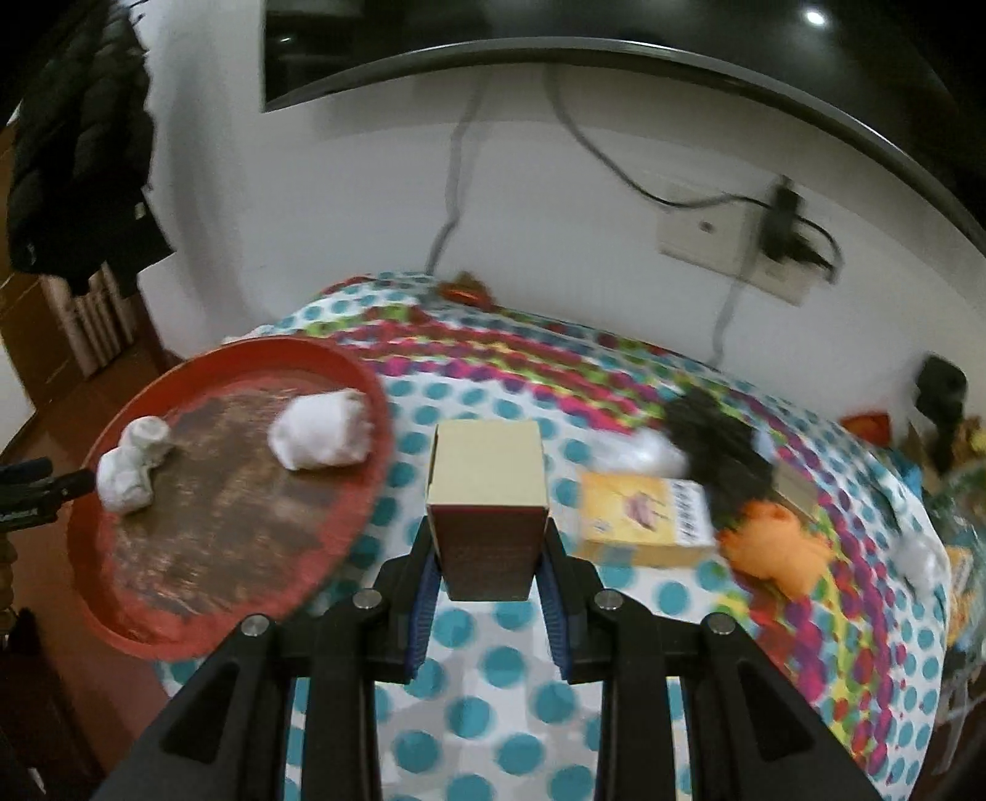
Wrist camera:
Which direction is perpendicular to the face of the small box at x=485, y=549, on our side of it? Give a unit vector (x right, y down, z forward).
x=0.01, y=0.62, z=-0.78
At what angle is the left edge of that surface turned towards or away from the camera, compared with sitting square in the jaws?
0 degrees
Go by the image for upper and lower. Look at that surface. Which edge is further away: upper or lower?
Lower
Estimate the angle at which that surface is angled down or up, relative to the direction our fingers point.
27 degrees down
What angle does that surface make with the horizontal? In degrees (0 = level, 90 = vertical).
89 degrees
